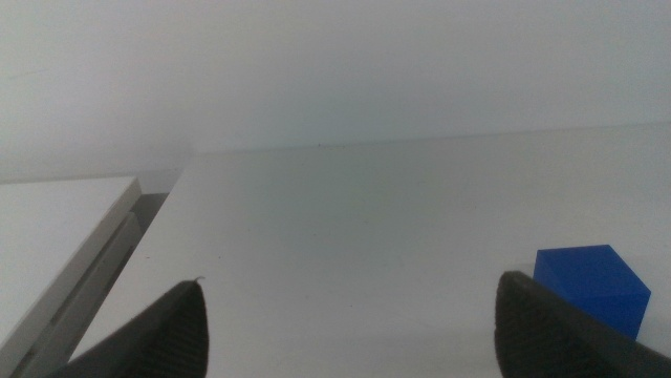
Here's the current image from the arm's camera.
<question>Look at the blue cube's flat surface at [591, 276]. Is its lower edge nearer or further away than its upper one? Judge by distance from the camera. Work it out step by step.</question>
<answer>Normal (right, down, forward): (-0.09, -0.86, -0.50)
Result: Nearer</answer>
